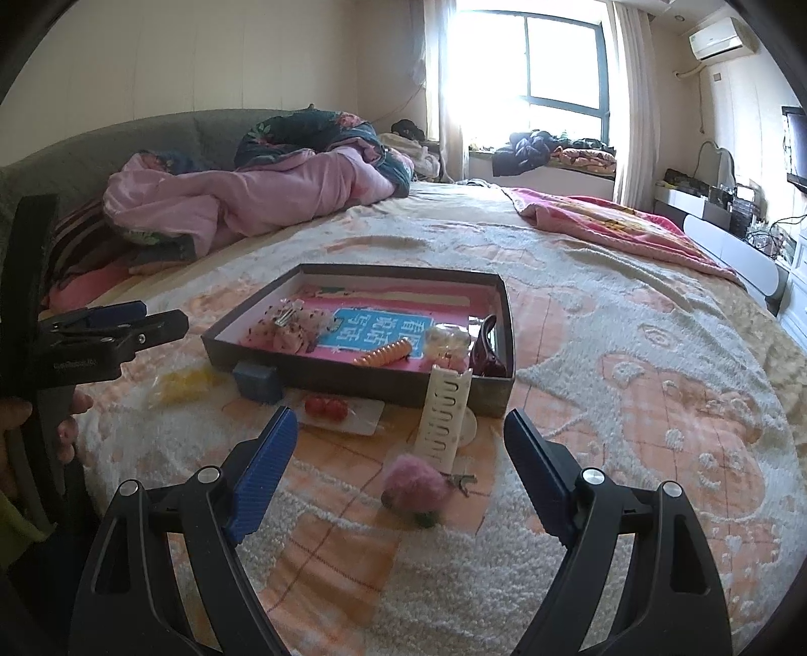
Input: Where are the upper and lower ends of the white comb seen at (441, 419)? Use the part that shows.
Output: (451, 366) and (431, 471)
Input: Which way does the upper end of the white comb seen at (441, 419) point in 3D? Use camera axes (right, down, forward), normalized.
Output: (0.20, -0.90, 0.37)
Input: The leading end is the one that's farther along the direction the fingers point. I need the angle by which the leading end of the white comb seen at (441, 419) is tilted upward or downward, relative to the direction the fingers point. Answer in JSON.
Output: {"direction": "up", "degrees": 54}
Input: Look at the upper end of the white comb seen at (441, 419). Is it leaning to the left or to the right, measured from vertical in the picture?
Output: right
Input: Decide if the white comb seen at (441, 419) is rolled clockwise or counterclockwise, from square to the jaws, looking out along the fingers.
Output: CW
